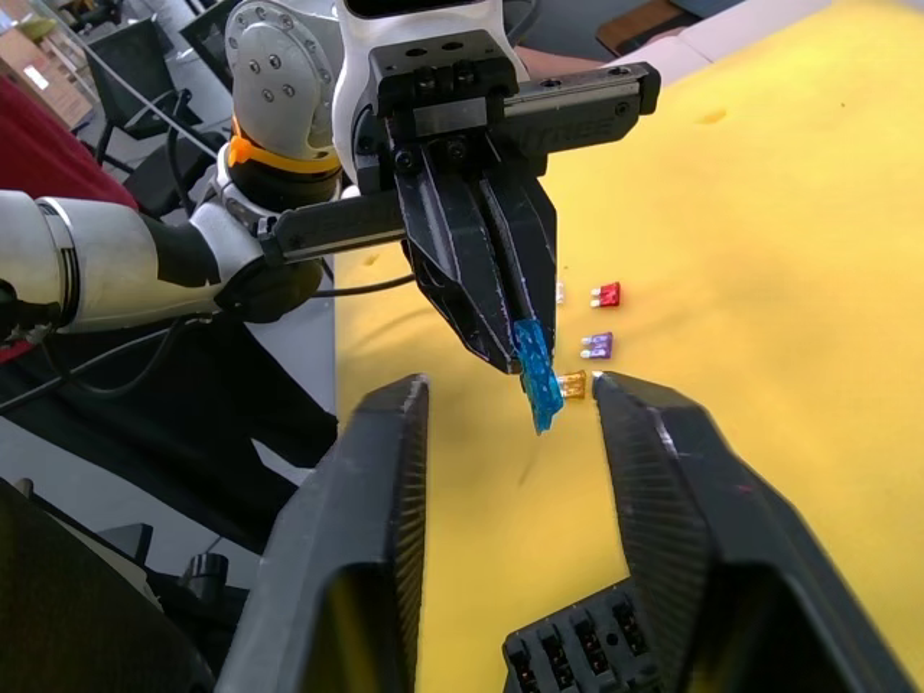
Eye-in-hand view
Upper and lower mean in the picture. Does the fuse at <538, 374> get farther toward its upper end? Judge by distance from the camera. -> Yes.
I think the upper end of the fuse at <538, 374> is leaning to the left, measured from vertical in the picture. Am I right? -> Yes.
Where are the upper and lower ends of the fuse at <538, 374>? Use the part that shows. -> <525, 319> and <552, 429>
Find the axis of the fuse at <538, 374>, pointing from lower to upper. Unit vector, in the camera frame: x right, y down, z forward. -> [-0.20, -0.95, 0.24]
